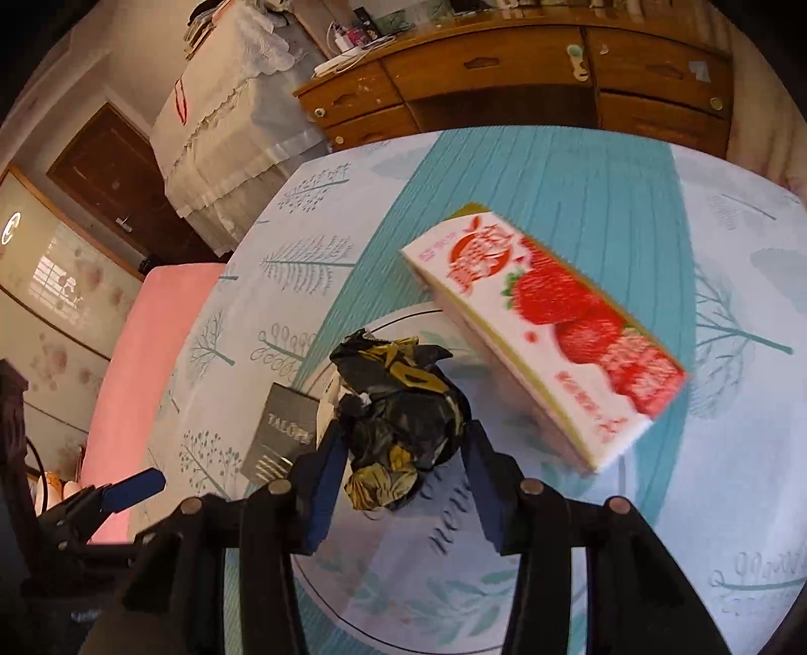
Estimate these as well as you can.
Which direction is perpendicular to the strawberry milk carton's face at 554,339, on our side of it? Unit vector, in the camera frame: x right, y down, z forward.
[-0.41, -0.48, -0.77]
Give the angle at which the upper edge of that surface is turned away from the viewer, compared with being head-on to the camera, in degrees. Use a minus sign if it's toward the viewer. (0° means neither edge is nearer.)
27
